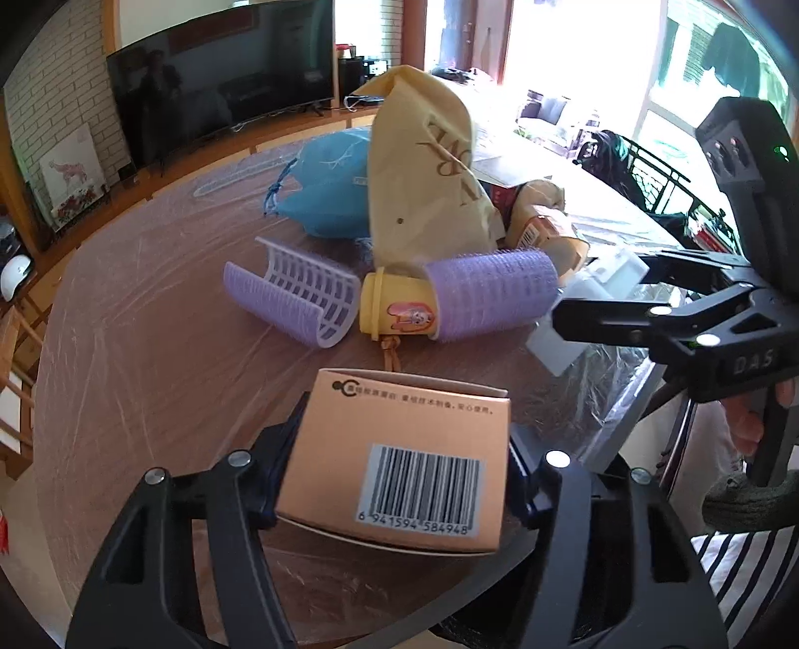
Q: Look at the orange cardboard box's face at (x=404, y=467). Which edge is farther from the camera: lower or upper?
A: The upper edge.
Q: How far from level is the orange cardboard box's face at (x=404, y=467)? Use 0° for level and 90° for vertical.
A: 3°.
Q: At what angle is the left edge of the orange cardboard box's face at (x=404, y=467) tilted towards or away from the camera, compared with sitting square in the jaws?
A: 0°.
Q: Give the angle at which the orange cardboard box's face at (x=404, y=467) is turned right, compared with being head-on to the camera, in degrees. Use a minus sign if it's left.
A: 3
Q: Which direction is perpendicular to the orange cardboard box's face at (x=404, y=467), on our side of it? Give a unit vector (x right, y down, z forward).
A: (0.03, -0.65, -0.76)
